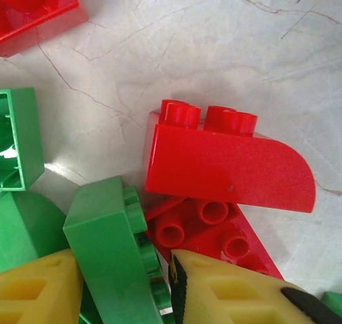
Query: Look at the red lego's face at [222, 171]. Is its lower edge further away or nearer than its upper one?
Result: Further away
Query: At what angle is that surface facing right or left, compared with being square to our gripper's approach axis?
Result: 2° left
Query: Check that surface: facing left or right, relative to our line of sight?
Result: Right
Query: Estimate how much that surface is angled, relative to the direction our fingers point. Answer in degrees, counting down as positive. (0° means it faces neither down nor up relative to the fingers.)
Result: -10
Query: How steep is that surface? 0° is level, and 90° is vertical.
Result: 1°
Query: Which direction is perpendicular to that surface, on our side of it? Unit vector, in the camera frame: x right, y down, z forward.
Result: (0.13, 0.27, -0.95)
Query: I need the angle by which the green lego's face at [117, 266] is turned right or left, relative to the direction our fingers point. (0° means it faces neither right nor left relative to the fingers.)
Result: 0°
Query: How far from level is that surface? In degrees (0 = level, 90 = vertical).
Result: 2°
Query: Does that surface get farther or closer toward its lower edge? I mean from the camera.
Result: Farther
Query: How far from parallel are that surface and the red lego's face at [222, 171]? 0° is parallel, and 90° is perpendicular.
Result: 2°
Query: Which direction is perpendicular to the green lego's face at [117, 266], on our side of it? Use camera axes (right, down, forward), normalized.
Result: (0.16, 0.26, -0.95)
